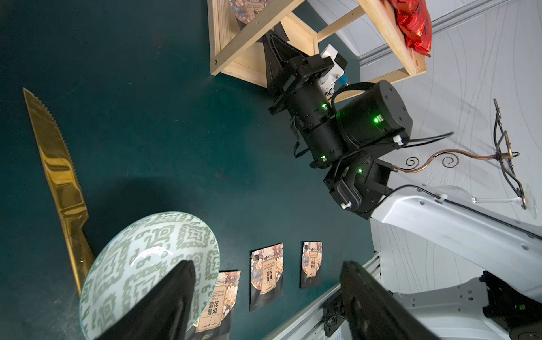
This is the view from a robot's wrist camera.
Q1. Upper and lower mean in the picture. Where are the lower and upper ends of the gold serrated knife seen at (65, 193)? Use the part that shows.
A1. (90, 290) and (38, 88)

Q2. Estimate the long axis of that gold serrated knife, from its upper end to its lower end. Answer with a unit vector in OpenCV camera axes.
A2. x=0.21, y=0.97, z=0.08

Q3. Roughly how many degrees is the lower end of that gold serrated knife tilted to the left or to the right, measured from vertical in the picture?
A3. 14 deg right

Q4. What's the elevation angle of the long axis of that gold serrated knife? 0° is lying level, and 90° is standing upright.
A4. 1 deg

